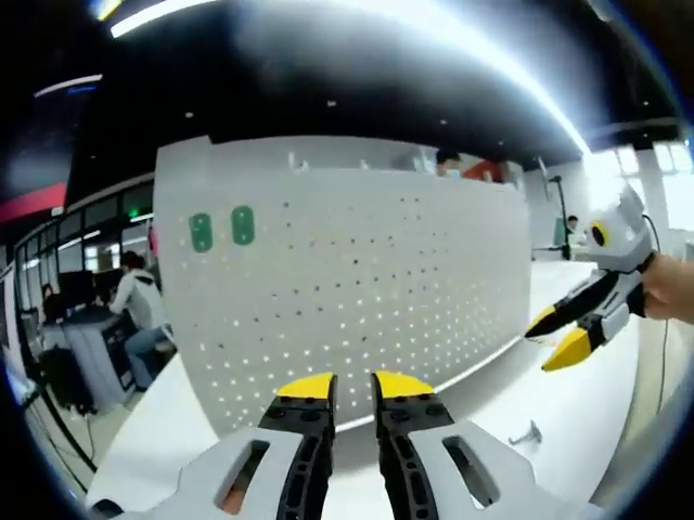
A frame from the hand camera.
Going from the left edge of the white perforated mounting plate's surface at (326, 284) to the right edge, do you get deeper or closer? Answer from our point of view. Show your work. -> Normal (right, down, forward): (0.33, 0.03, -0.94)
Result: deeper
